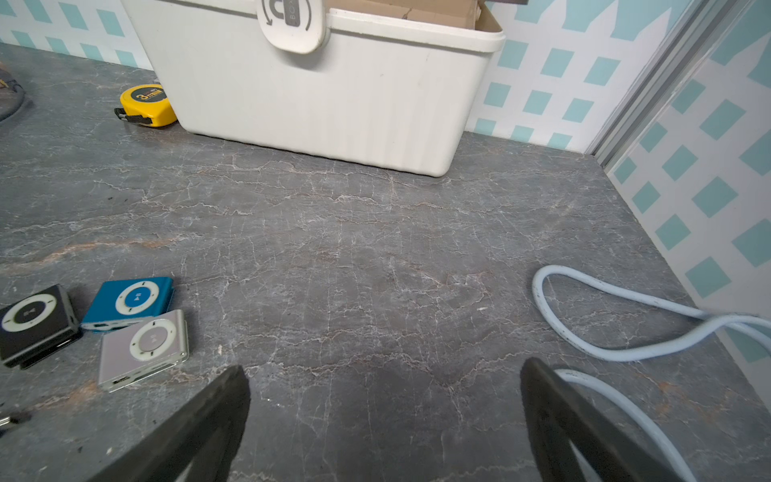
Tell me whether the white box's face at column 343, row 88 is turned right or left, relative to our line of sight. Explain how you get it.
Normal (right, down, forward): x=-0.11, y=0.80, z=-0.59
Result: left
